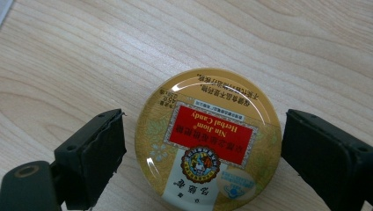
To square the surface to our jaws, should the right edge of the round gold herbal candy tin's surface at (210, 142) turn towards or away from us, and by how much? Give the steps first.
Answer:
Normal (right, down, forward): [-0.01, -0.02, -1.00]
Line between the fingertips: [1.00, 0.01, 0.01]
Result: Turn it away from us by 1°
